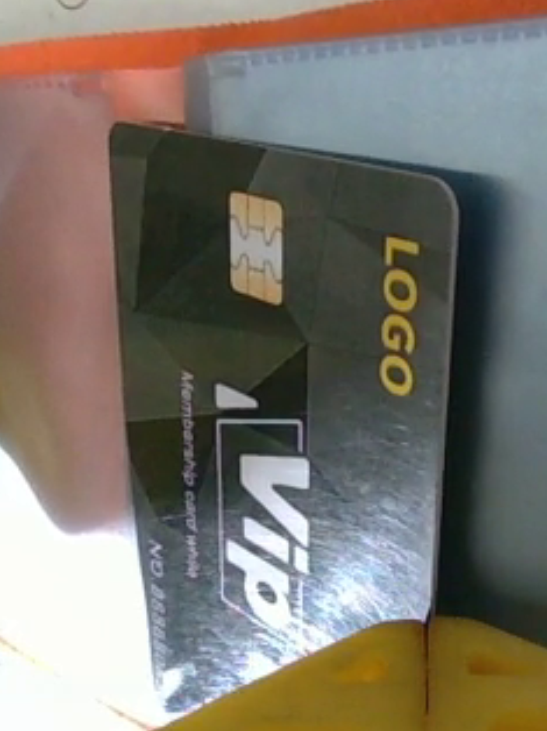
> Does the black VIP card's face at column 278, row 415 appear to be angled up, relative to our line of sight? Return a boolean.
false
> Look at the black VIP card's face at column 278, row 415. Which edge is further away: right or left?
left
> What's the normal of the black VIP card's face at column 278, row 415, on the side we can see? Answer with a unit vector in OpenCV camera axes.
x=-0.69, y=0.23, z=-0.69
